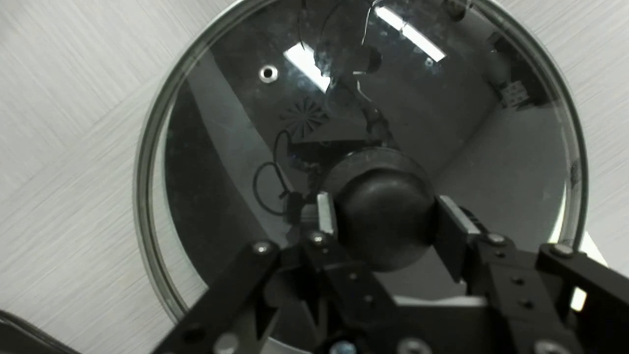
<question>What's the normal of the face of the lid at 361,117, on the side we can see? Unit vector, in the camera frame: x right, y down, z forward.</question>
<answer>x=0.03, y=0.10, z=-0.99</answer>
